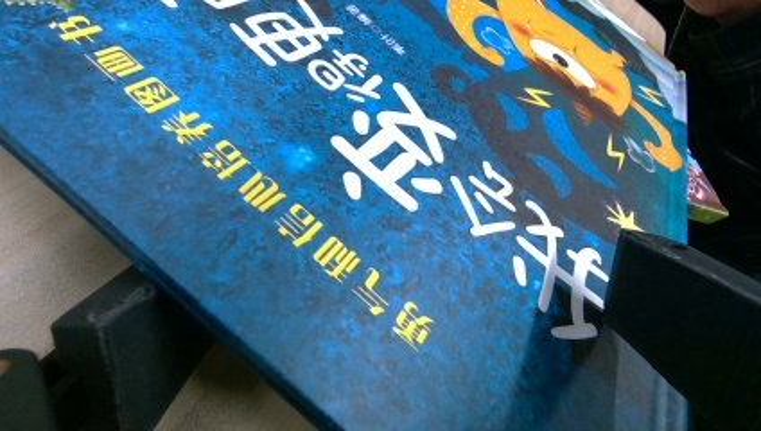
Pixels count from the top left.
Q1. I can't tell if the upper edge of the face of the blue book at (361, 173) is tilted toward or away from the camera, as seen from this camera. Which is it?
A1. Away from the camera

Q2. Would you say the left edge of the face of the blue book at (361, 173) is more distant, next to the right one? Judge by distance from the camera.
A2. No

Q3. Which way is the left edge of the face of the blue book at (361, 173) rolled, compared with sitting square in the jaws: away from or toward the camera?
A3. Toward the camera

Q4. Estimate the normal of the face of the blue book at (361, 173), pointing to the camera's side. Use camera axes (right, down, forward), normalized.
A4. x=0.41, y=-0.49, z=-0.77

